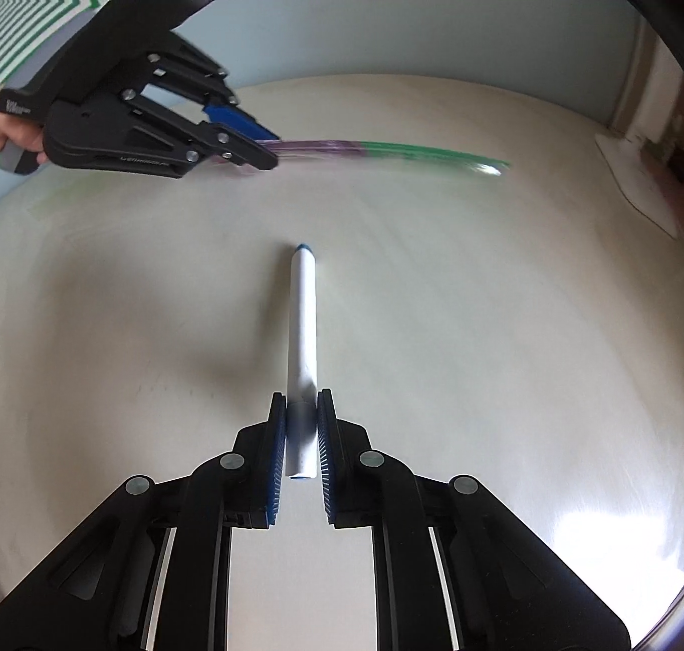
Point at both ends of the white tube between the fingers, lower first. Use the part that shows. (300, 478) and (304, 244)
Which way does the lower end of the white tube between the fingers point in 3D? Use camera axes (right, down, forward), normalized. [0.06, 0.83, -0.55]
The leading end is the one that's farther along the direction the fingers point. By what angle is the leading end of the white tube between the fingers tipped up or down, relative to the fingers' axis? 42 deg up
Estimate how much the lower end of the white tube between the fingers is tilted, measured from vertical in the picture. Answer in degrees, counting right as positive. -1
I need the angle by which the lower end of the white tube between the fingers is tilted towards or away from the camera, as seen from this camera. 31 deg towards
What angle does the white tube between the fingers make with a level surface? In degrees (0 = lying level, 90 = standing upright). 12 deg
